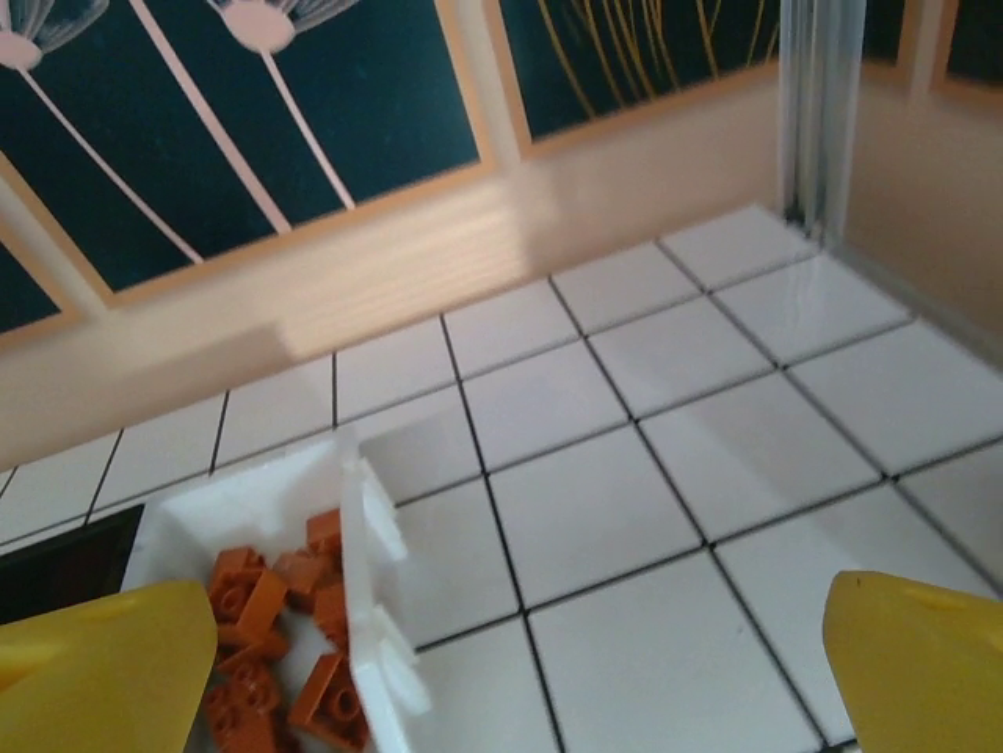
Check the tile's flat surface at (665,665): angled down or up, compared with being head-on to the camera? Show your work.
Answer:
Normal (right, down, forward): [-0.26, -0.74, -0.62]
Result: up
